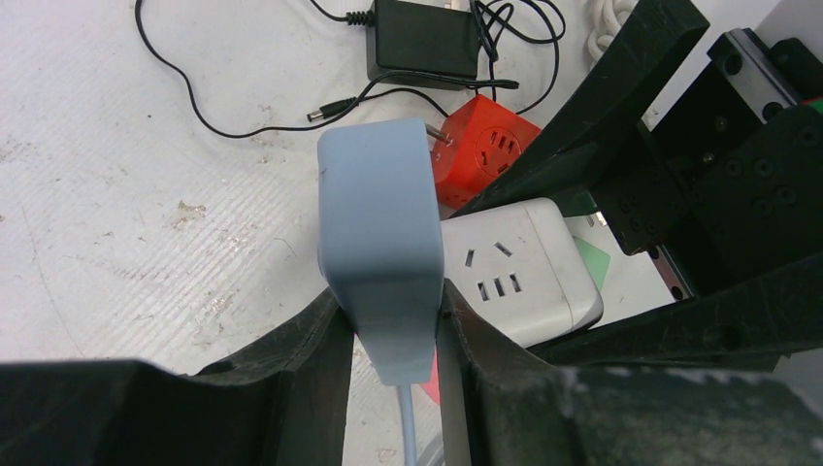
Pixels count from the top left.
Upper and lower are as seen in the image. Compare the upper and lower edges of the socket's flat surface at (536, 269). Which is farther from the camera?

The upper edge

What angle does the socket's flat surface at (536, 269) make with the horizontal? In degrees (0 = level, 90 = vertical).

33°

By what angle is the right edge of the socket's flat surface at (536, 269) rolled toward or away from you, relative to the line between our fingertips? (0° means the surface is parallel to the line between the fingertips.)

2° toward me

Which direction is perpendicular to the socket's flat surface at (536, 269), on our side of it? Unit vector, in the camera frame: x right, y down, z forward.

[-0.04, -0.46, -0.89]

